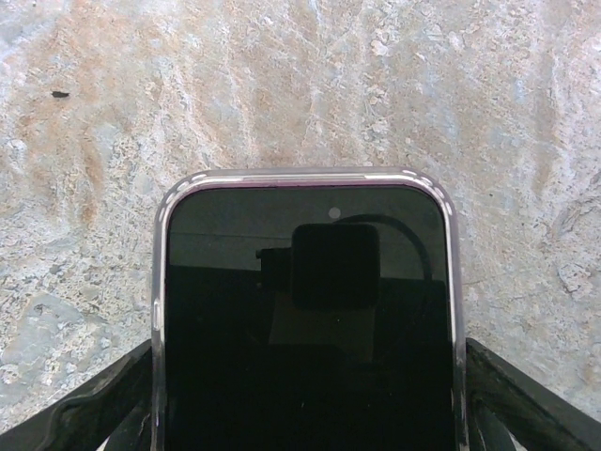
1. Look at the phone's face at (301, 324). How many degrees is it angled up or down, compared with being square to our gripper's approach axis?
Up by 34 degrees.
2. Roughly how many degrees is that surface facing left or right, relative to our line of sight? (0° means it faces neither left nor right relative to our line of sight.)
Left by 1 degree.
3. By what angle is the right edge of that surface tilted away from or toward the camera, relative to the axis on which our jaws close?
0 degrees.
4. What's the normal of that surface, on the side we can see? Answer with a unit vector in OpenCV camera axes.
(-0.02, -0.14, -0.99)
